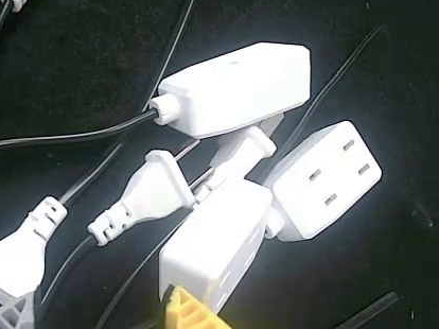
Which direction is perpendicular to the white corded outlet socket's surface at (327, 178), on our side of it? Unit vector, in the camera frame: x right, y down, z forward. (0.50, -0.13, -0.86)
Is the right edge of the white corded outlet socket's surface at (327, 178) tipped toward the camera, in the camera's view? No.
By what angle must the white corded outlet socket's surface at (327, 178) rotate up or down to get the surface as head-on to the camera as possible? Turn it 7° down.
